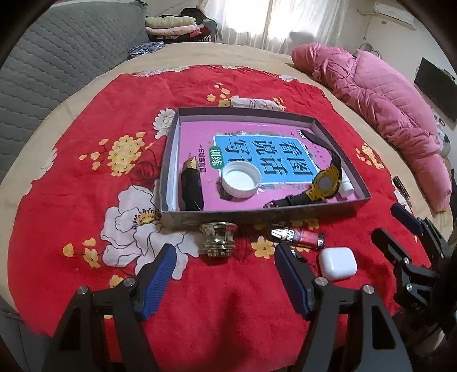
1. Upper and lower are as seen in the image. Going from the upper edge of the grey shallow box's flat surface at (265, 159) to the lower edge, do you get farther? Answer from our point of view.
No
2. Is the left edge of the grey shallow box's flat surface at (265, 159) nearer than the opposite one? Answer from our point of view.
Yes
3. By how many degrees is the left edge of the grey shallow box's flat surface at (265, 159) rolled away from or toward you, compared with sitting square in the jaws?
Toward by 5 deg
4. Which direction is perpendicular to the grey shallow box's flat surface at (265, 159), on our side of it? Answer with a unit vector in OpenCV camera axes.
[0.11, -0.62, -0.78]
